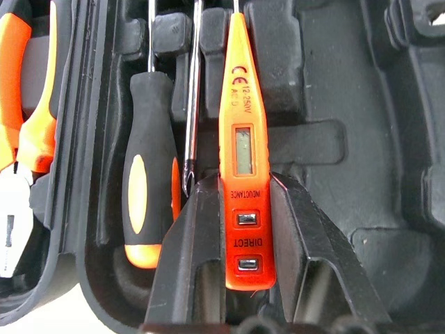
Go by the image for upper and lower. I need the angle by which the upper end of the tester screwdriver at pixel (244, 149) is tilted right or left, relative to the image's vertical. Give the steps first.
Ends: upper (235, 0); lower (252, 290)
Result: 3 deg left.

